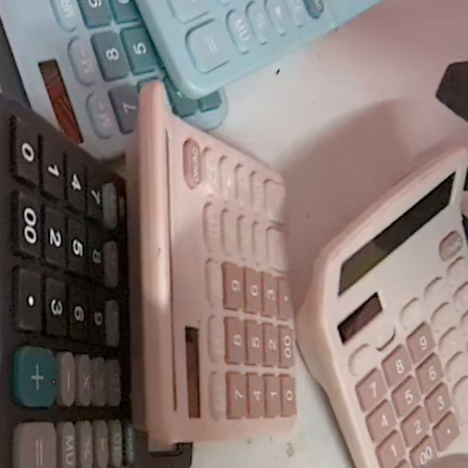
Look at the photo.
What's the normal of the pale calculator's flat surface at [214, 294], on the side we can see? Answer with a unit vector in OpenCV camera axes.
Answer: (0.88, -0.13, -0.45)
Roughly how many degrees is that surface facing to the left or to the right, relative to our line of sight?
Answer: 61° right.
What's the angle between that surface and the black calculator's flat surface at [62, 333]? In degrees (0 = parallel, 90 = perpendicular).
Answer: 6°.
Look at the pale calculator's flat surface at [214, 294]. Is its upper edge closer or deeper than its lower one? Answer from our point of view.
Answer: Deeper.
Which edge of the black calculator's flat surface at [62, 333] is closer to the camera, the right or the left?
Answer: Left.
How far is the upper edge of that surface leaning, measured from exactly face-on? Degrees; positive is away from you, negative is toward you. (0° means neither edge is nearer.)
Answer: 4
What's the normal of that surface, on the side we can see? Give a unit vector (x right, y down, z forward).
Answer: (0.93, -0.10, -0.36)
